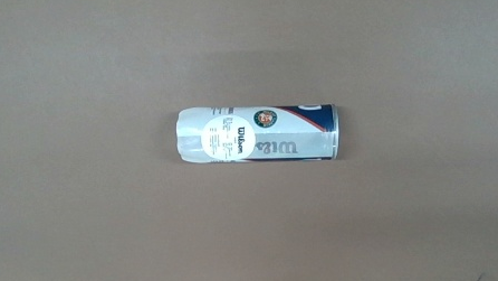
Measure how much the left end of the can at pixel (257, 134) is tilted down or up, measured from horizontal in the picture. Up by 1°.
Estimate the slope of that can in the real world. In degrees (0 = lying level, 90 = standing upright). 0°.
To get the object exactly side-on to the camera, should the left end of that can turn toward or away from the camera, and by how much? 0°.
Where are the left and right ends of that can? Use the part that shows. (177, 132) and (338, 136)
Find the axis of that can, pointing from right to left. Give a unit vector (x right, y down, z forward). x=-1.00, y=-0.02, z=0.03
